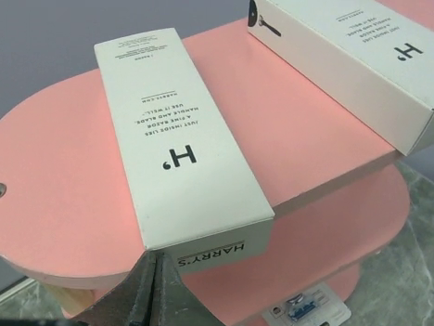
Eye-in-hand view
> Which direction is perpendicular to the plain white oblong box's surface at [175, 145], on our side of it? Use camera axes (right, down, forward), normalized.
(0.02, -0.69, -0.73)
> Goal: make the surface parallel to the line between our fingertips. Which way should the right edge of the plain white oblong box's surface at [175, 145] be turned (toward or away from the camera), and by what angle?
Turn it 4° away from the camera
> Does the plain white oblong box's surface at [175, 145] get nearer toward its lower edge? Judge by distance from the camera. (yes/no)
Yes
